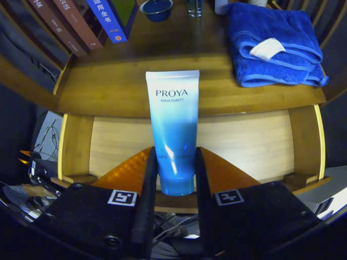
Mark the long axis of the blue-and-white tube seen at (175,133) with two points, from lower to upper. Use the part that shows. (176,196) and (174,70)
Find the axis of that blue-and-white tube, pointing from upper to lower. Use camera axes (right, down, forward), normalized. x=0.02, y=0.90, z=0.45
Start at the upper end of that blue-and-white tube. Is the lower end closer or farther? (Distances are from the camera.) farther
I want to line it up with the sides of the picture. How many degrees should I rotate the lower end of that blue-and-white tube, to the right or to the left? turn it to the left by 1°
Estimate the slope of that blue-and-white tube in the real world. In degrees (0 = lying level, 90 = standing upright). 36°
